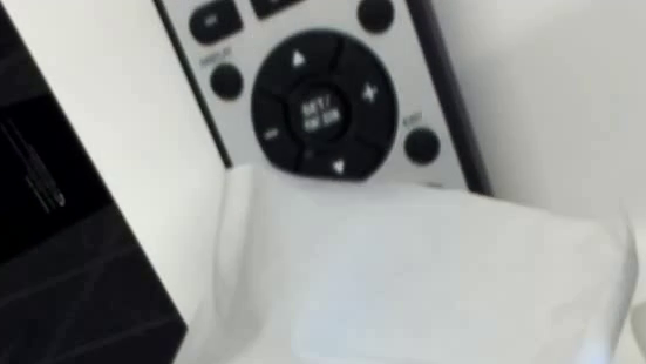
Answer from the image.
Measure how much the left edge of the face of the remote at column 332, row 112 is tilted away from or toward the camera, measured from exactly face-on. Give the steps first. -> Normal (right, down, forward): [-0.24, 0.24, -0.94]
Result: 14° away from the camera
